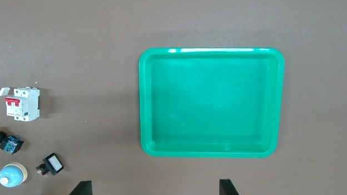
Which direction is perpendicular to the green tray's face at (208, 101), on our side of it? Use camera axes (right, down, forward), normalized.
x=-0.03, y=0.15, z=-0.99
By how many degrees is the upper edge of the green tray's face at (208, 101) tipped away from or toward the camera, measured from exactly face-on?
10° toward
